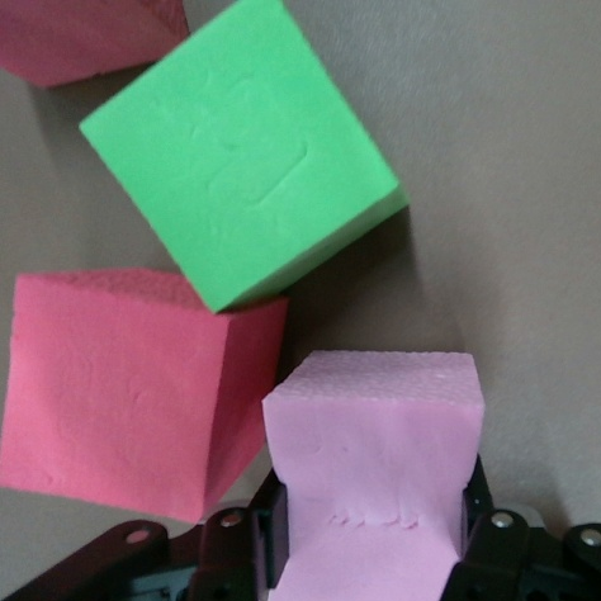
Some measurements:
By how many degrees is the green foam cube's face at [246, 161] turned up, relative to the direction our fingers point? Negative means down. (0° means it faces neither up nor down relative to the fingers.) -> -2
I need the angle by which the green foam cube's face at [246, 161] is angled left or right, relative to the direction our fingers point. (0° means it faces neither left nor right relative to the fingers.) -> 1° left
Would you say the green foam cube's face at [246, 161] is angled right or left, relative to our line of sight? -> left
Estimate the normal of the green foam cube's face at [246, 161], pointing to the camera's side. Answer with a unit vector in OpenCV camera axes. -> [-0.24, 0.10, -0.97]
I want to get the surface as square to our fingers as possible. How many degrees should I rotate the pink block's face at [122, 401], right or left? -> turn it 1° right
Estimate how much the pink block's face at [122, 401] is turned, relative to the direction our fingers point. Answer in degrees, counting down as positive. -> 1
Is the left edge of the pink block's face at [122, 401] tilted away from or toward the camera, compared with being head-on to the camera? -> away from the camera
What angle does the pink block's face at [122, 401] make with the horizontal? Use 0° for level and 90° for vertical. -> 1°
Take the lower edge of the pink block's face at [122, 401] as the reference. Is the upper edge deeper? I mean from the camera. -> nope
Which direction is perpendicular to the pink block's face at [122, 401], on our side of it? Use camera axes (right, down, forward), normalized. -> [-0.23, 0.09, -0.97]
